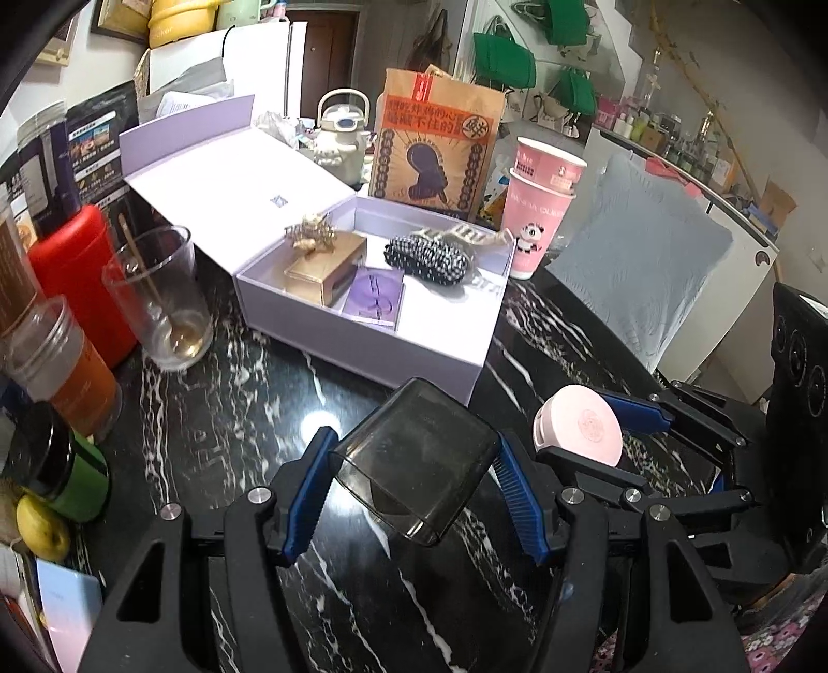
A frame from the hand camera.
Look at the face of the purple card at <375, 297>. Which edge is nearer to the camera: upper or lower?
lower

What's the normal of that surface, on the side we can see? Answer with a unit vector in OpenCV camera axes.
[0.14, -0.69, -0.71]

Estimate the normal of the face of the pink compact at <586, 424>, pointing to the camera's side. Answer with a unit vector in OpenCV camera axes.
[0.21, -0.64, -0.74]

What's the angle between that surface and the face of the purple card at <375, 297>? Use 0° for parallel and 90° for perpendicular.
5°

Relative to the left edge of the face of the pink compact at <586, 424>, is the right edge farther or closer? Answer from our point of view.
farther

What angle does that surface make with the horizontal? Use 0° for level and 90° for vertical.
6°

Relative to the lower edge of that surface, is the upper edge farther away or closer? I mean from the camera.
farther away

